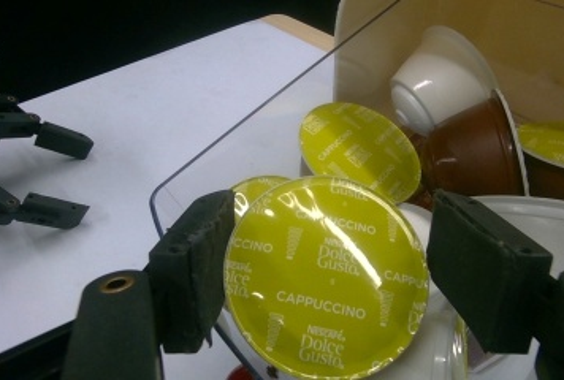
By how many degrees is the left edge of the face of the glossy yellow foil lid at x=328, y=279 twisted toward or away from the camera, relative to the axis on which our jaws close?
2 degrees away
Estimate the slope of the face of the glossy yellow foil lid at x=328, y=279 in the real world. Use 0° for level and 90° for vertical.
29 degrees
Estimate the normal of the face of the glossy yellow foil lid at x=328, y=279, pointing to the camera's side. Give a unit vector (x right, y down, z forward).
x=-0.08, y=-0.23, z=-0.97
